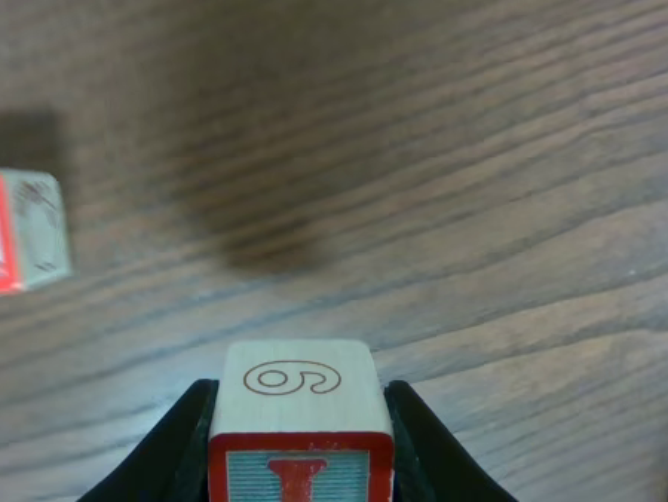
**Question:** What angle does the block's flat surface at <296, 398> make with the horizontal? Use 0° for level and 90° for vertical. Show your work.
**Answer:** Normal (right, down, forward): (0.01, -0.95, -0.32)
Up: (0.13, 0.11, -0.99)
Result: 78 deg.

